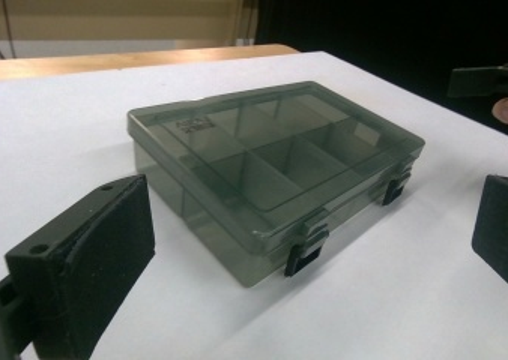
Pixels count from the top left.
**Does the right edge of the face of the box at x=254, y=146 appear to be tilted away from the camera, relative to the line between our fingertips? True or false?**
True

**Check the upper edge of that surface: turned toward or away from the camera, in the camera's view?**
Away from the camera

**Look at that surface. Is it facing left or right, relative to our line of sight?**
Right

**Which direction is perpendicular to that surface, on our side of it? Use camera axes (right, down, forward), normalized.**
[0.16, -0.80, -0.57]

